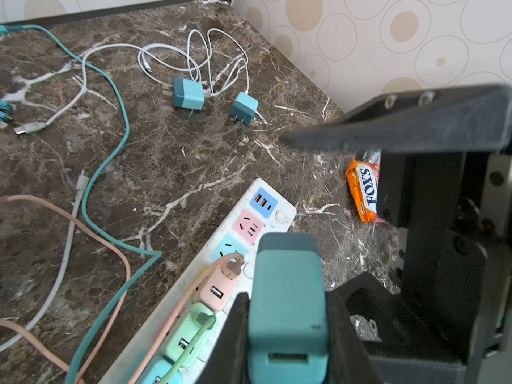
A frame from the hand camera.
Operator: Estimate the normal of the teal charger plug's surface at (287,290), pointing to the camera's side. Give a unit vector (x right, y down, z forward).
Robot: x=-0.10, y=-0.87, z=-0.48
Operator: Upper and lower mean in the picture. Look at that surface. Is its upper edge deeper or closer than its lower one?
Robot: Deeper.
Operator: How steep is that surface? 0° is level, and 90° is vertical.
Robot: 42 degrees.
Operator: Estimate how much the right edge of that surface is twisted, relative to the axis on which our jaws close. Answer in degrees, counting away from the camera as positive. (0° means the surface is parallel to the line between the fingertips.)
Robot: -2
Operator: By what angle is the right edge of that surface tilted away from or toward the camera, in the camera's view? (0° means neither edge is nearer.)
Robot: 3 degrees toward.
